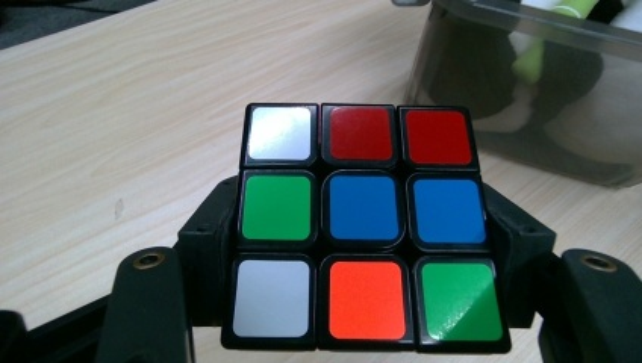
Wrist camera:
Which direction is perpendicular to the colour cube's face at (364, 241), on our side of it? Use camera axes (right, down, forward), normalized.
x=-0.02, y=-0.41, z=-0.91
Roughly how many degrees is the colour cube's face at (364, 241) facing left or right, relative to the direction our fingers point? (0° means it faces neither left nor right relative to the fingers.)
2° left
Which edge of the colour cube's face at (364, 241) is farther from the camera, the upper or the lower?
the upper edge
